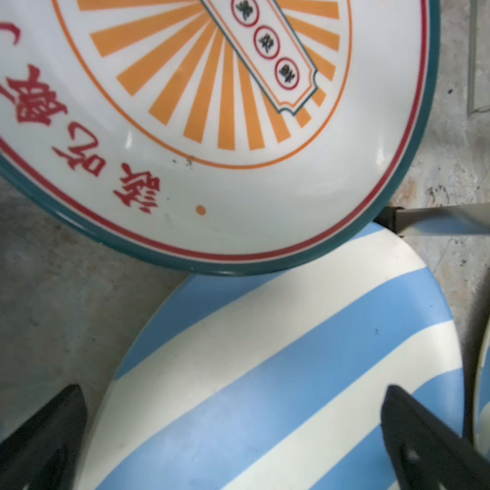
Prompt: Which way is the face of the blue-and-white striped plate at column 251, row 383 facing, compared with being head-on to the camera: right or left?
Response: right

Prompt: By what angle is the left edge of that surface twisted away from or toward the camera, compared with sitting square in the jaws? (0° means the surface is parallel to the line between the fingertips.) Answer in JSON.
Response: {"direction": "toward", "degrees": 24}

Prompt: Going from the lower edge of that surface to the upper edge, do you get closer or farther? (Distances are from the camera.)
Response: closer

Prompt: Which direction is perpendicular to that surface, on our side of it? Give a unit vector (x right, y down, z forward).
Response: x=0.46, y=0.10, z=-0.88

